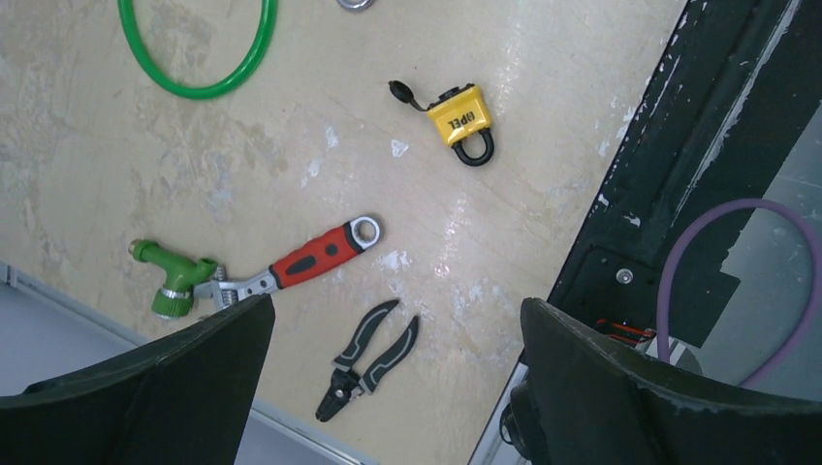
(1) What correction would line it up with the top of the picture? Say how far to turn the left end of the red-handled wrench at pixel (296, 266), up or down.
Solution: turn it up by 24°
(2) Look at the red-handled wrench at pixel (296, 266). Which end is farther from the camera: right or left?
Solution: the left end
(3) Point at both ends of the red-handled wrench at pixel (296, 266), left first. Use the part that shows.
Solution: (200, 308) and (380, 228)
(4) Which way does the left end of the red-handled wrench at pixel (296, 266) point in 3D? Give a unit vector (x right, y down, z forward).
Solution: (-0.86, 0.37, 0.34)
